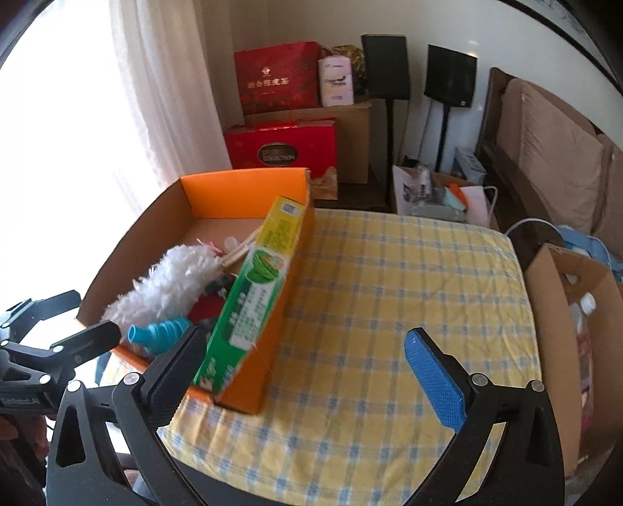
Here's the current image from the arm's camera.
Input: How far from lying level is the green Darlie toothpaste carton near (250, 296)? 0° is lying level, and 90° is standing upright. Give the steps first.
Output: Ends: upper (295, 201); lower (210, 392)
Axis, lower to upper (right, down, forward): [0.26, -0.76, 0.59]
Up: [-0.08, -0.67, -0.73]
Result: 3°.
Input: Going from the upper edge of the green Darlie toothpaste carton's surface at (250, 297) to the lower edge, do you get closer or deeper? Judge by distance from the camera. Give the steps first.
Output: Normal (right, down, forward): [0.33, -0.51, -0.80]
Result: Closer.
